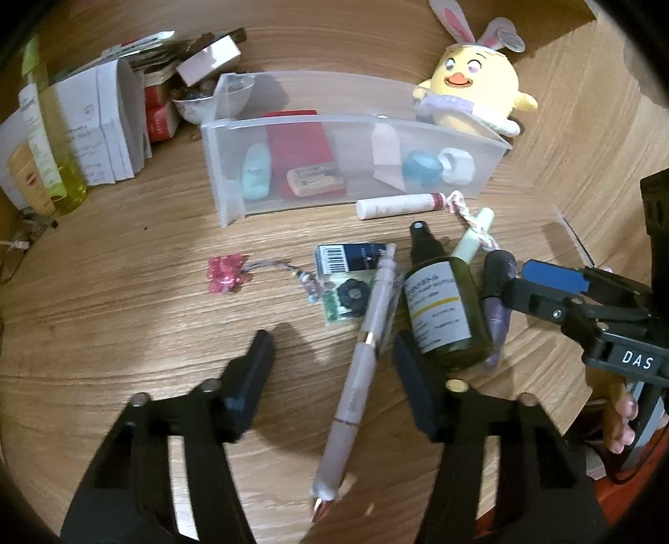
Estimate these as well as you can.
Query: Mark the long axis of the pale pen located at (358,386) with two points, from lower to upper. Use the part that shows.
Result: (310,520) and (394,245)
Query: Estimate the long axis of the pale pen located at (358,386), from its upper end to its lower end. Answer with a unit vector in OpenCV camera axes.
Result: x=-0.30, y=0.83, z=-0.47
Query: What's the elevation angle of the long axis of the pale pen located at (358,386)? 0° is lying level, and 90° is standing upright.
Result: 8 degrees
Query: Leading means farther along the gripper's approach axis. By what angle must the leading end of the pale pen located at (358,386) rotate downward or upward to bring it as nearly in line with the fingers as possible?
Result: turn it downward by 45 degrees
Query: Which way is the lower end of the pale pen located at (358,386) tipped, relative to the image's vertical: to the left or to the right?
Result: to the left
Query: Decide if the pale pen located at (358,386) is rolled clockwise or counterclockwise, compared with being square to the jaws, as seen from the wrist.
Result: clockwise
